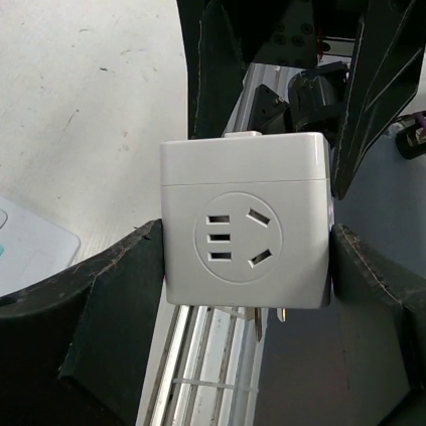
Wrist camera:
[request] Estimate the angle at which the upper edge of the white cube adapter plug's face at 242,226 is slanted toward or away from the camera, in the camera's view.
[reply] toward by 7°
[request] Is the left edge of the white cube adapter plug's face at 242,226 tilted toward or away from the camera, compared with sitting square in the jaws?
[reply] away
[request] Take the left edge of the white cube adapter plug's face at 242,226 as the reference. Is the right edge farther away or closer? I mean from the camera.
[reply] closer
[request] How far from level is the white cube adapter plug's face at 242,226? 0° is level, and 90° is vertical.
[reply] 60°
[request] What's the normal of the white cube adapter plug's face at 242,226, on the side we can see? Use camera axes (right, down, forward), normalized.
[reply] (-0.33, 0.09, -0.94)
